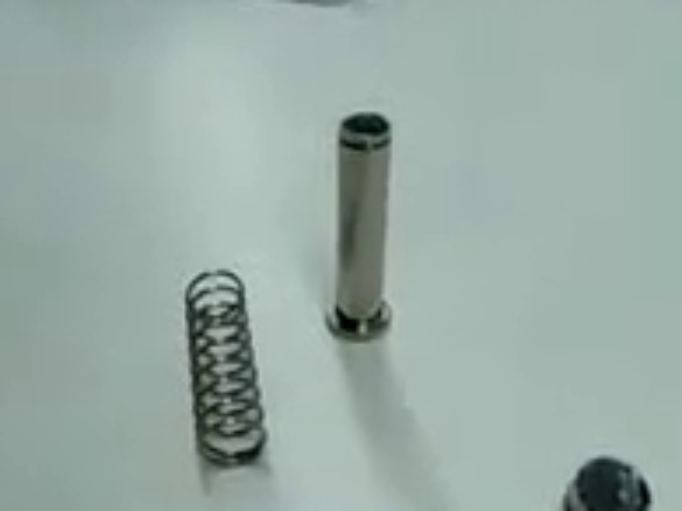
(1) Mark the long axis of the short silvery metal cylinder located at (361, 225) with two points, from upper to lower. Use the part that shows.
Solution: (364, 113) and (359, 338)
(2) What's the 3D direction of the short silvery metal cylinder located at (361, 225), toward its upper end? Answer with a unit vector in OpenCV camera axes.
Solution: [0.00, -0.77, -0.64]
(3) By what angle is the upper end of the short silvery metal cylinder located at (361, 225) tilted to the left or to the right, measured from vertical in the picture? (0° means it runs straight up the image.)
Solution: To the right by 2°
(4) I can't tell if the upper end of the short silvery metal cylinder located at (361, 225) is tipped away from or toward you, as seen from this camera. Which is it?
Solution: Toward me
